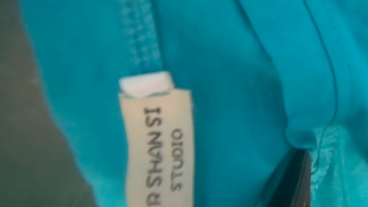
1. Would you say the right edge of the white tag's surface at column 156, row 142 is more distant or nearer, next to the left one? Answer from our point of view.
nearer
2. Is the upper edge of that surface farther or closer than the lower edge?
closer
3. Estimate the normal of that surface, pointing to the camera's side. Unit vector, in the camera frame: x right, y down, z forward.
(-0.12, 0.63, -0.77)
